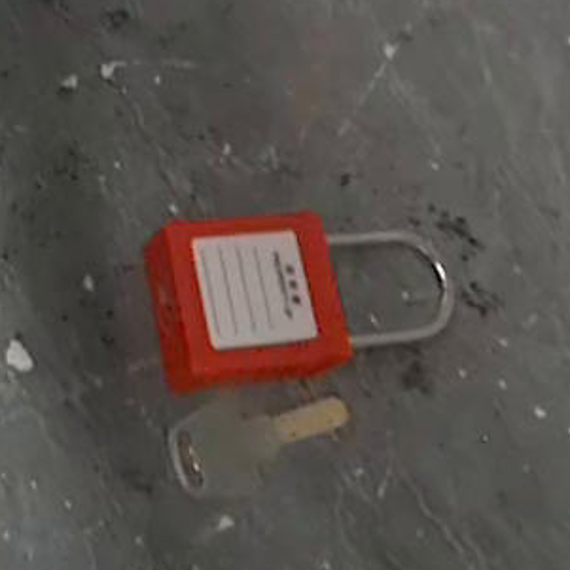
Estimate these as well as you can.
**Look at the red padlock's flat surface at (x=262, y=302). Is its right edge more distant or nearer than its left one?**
More distant

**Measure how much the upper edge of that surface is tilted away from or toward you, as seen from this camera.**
Away by 18 degrees

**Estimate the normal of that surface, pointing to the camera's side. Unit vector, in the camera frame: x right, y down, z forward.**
(0.42, -0.29, -0.86)

